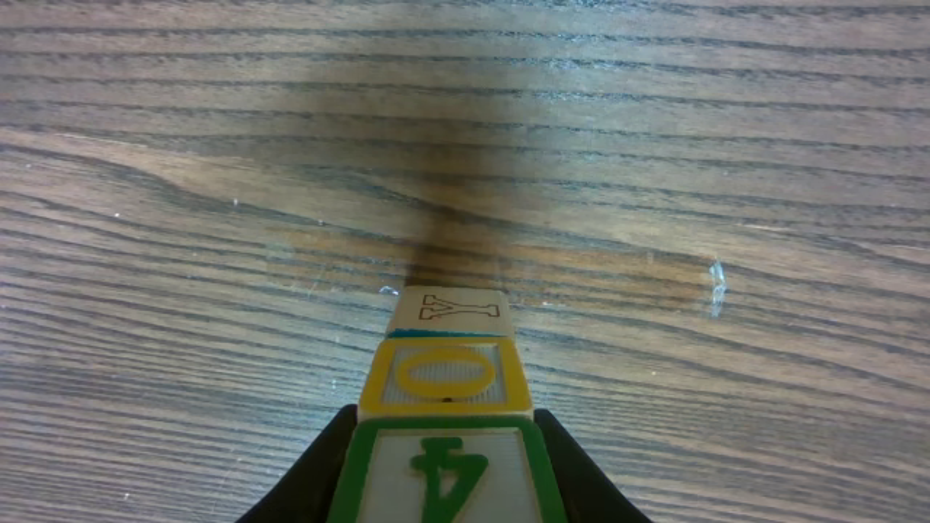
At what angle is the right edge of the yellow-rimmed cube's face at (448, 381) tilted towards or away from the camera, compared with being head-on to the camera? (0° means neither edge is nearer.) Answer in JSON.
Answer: {"direction": "away", "degrees": 5}
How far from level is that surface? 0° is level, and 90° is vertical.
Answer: 88°
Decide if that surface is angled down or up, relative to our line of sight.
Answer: Up
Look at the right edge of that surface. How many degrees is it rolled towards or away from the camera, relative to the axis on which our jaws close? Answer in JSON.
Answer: {"direction": "away", "degrees": 3}
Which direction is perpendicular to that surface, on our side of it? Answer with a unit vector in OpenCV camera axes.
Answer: [0.06, -0.95, -0.30]
